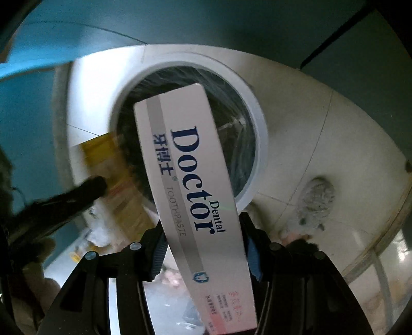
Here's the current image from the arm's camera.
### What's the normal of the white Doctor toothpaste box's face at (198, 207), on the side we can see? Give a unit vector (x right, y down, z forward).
(-0.04, 0.09, -1.00)

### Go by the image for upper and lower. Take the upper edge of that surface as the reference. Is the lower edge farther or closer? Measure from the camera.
Farther

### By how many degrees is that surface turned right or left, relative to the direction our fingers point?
2 degrees left

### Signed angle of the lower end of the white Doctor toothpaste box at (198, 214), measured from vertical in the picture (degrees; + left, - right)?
-15

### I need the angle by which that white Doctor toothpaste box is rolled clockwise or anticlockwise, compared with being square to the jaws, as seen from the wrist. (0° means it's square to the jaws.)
14 degrees anticlockwise

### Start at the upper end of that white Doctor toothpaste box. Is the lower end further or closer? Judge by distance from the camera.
Further

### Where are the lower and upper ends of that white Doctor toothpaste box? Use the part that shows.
(235, 334) and (169, 89)

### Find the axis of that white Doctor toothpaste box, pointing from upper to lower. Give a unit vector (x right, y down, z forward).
(0.23, 0.97, 0.07)

